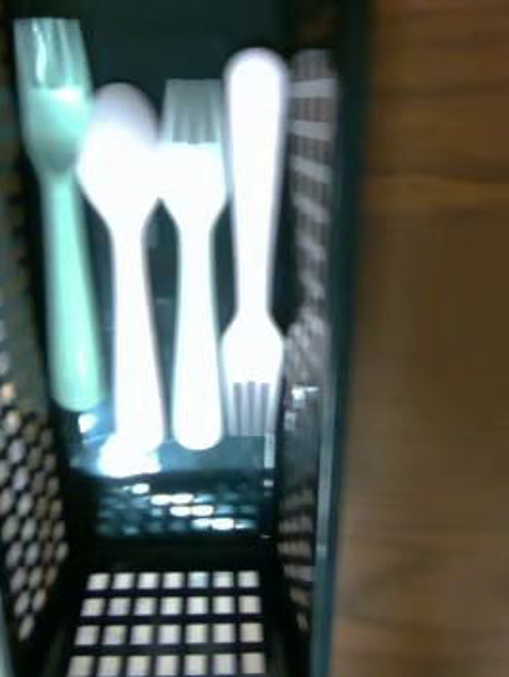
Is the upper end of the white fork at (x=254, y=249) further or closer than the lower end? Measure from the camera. closer
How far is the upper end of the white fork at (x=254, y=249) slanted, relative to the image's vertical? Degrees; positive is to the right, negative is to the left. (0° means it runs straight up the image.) 0
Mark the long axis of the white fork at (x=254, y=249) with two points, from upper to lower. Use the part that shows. (x=255, y=48) and (x=253, y=435)
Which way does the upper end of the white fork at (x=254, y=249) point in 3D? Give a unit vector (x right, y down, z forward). (0.01, -0.93, -0.36)
